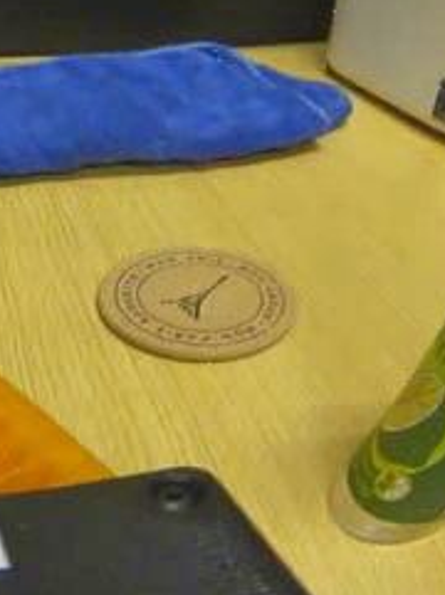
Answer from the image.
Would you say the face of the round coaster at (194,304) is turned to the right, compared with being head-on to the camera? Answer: Yes.
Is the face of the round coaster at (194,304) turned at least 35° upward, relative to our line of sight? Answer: Yes.
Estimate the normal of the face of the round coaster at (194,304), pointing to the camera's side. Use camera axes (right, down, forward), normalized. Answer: (0.19, -0.79, -0.59)
